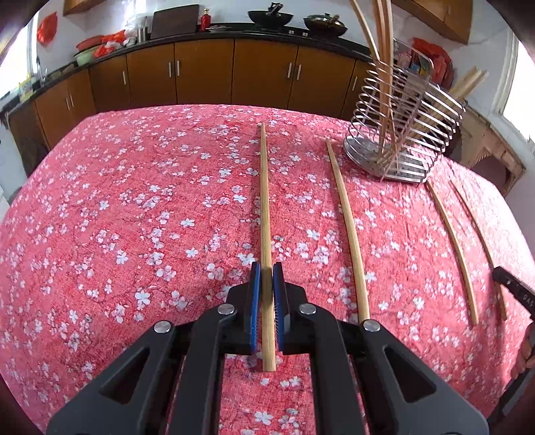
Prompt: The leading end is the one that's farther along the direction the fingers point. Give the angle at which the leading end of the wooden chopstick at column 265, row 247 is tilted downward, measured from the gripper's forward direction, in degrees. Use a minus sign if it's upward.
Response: -36

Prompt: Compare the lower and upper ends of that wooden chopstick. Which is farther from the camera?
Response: The upper end.

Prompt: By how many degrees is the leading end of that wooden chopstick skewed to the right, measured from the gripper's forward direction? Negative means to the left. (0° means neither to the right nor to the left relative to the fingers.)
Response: -1

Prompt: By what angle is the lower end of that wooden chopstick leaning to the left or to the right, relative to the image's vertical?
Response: 1° to the right.

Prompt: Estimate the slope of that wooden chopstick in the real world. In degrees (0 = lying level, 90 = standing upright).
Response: 0°.

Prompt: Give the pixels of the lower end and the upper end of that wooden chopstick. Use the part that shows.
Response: column 269, row 371 and column 263, row 122

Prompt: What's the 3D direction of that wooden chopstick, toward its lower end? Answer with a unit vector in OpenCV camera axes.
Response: [0.02, 0.78, -0.63]

